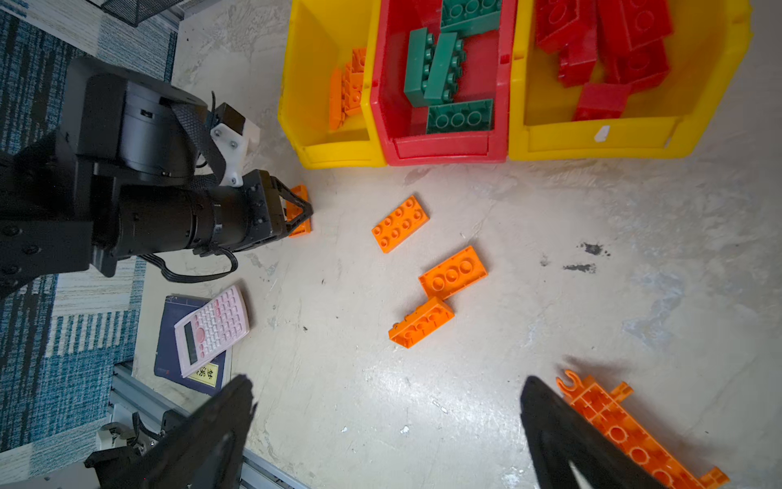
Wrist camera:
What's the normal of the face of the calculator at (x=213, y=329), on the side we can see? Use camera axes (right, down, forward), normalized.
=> x=-0.39, y=-0.12, z=-0.91
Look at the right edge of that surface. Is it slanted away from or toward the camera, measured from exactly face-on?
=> Toward.
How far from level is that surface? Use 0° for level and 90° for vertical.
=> 3°.
